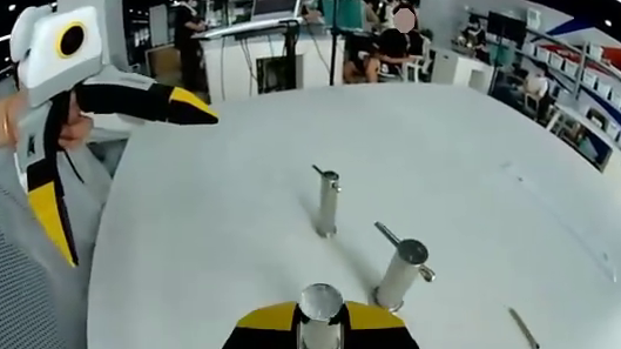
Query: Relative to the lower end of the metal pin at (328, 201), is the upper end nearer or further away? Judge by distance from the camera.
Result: nearer
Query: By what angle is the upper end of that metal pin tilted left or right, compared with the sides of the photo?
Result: right by 5 degrees
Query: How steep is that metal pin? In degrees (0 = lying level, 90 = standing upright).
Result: 90 degrees
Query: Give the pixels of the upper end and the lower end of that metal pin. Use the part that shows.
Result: (331, 166) and (325, 237)
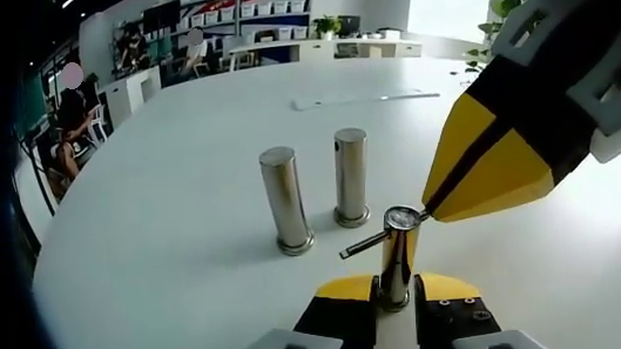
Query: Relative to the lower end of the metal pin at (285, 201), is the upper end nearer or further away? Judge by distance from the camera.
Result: nearer
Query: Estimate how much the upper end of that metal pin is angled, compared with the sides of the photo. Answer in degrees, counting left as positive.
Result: 14
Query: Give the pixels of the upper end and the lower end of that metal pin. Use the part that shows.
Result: (273, 147) and (300, 254)
